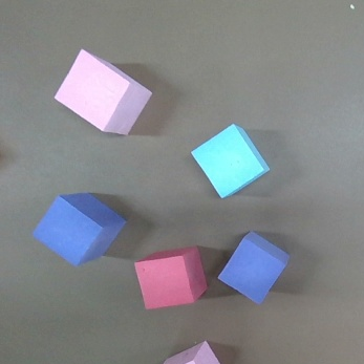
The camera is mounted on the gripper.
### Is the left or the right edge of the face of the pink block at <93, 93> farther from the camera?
Left

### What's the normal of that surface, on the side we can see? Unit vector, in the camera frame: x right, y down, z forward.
(-0.33, 0.06, -0.94)

